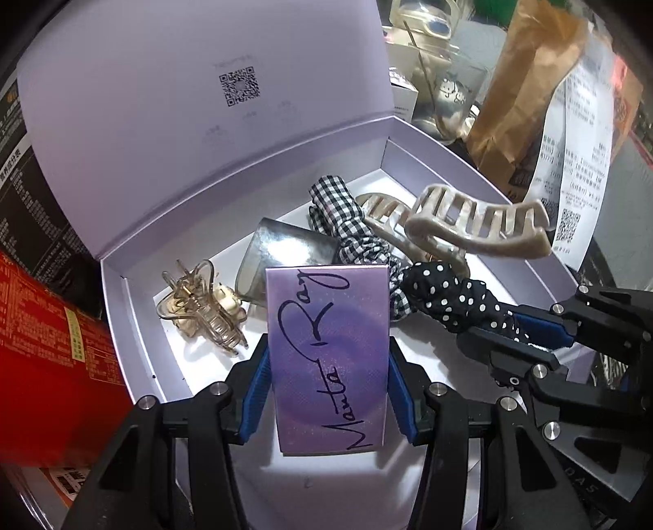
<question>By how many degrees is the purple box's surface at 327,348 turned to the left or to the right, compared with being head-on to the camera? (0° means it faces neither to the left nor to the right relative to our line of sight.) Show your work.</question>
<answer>Normal (right, down, forward): [0.01, -0.06, -1.00]
Result: Right by 1°</answer>
